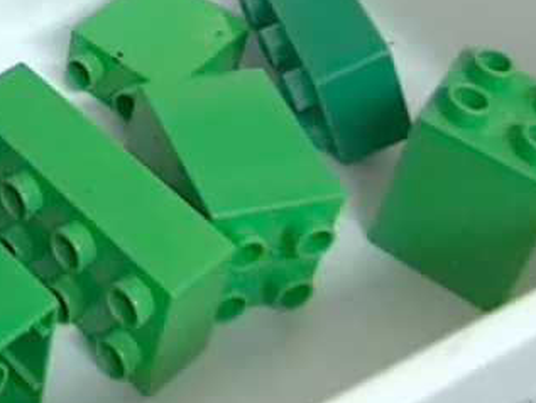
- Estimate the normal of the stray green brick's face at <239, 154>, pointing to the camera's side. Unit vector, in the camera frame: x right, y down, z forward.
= (0.23, -0.68, -0.70)
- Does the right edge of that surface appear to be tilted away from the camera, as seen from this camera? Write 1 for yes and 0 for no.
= 1
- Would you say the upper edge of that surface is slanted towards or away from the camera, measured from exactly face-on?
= Away from the camera
